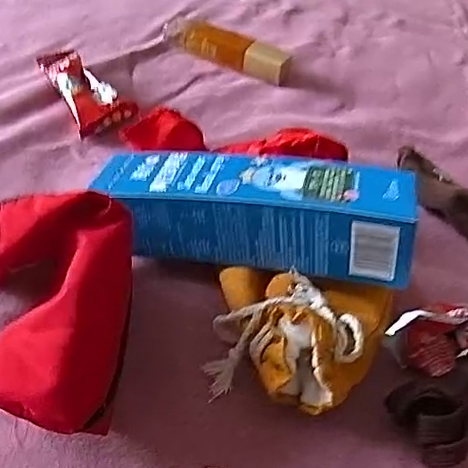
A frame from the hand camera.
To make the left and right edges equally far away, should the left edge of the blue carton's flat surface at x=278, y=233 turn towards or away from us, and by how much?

Turn it towards us by 13°.

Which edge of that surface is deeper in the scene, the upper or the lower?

Lower.

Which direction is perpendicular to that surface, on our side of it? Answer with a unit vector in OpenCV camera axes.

(-0.24, 0.57, -0.78)

